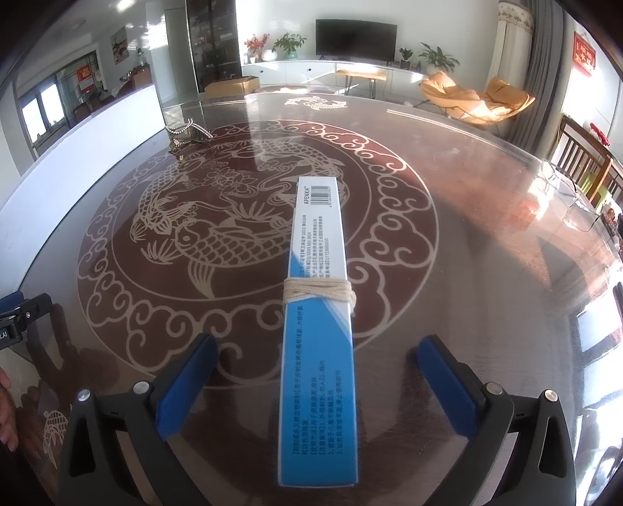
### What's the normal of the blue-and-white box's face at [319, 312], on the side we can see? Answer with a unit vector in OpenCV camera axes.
(-0.01, -0.68, -0.73)

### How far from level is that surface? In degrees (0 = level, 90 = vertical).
4°

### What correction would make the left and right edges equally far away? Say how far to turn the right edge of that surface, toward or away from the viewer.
turn it toward the viewer by 1°

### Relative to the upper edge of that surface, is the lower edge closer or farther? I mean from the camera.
closer

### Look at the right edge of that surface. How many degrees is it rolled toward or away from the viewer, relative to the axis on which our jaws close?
0°

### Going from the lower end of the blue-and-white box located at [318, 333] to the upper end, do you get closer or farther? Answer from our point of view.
farther

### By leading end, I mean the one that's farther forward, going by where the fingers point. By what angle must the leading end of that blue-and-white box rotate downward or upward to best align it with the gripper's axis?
turn it down by 34°

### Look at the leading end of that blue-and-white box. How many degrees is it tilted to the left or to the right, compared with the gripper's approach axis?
left by 1°

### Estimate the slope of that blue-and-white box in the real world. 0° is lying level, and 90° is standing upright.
6°

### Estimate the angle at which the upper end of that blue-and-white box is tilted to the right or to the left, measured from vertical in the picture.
left by 1°

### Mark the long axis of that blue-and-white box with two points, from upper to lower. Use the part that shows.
[316, 175] and [321, 488]

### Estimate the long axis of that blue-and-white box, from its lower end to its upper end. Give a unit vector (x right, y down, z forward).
(0.00, -0.71, 0.70)

